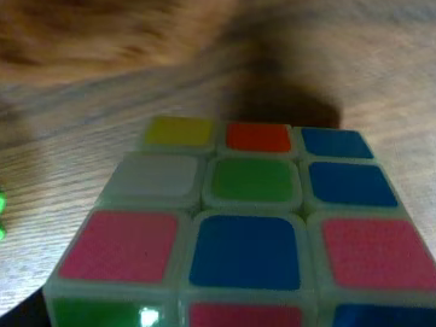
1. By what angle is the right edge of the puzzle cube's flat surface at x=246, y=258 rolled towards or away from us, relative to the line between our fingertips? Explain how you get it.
Normal (right, down, forward): (0.00, -0.82, -0.57)
Line between the fingertips: (1.00, 0.01, -0.05)
Result: 1 degree away
